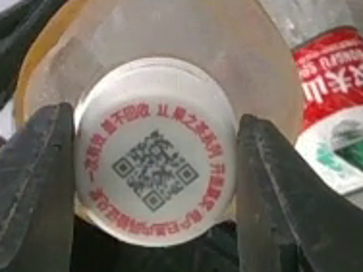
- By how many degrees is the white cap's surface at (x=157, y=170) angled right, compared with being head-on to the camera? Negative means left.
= 4
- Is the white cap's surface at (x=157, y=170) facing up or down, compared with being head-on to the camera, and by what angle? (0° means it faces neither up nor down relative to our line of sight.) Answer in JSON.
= {"direction": "down", "degrees": 27}
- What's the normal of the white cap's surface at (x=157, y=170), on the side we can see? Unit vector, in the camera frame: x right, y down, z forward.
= (0.09, 0.41, -0.91)
